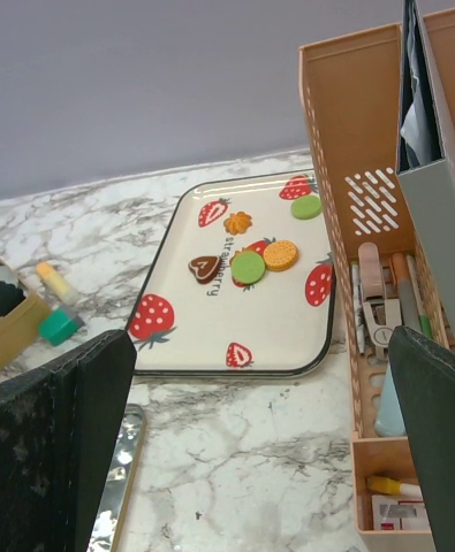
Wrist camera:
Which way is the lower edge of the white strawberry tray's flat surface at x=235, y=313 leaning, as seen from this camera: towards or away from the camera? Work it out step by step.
Normal (right, down, forward): [-0.33, -0.65, -0.69]
Result: Towards the camera.

